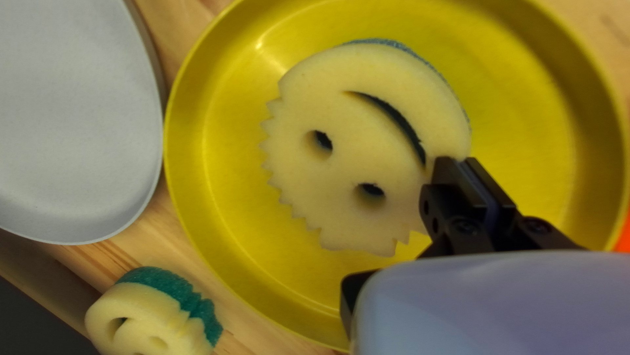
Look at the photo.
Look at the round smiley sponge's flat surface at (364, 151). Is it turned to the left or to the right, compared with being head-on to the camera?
Left.
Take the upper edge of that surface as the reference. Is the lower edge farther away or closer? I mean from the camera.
Farther away.
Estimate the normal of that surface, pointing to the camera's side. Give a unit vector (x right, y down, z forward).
x=-0.35, y=0.48, z=-0.81
